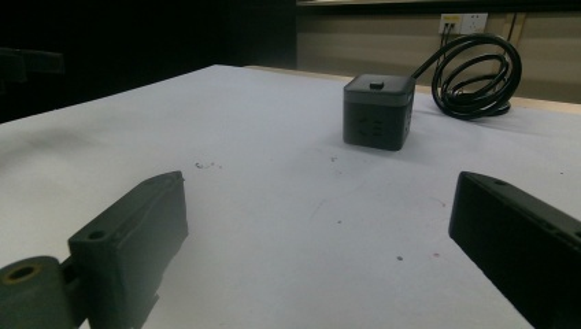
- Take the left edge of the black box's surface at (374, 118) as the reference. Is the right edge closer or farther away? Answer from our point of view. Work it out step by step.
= Normal (right, down, forward): (-0.45, 0.47, -0.76)
Result: closer
